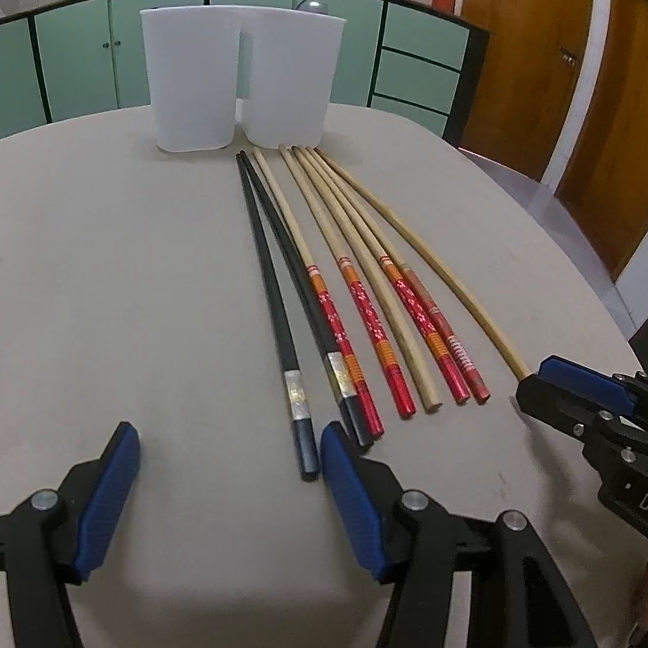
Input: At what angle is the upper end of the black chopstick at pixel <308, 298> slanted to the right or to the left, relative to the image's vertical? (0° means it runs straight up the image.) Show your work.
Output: Ends: upper <242, 151>; lower <364, 451>
Result: 22 deg left
